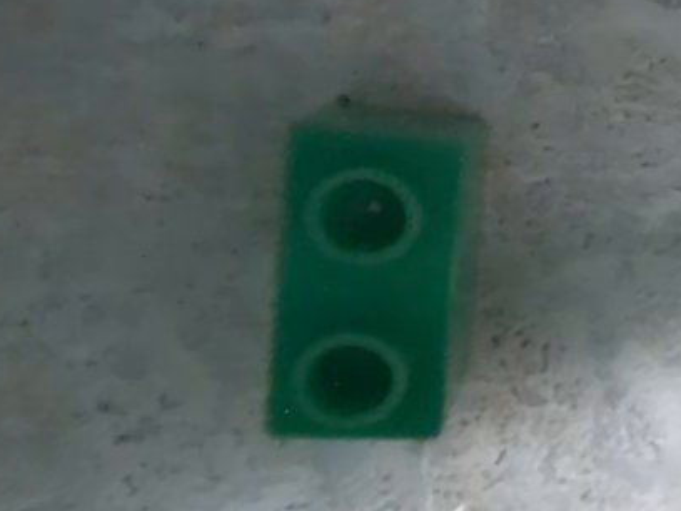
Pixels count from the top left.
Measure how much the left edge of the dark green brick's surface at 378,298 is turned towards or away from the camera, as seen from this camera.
14 degrees away from the camera

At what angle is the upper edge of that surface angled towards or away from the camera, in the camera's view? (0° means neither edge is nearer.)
13 degrees towards the camera

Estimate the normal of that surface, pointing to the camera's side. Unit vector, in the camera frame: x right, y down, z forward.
x=-0.26, y=0.19, z=-0.95

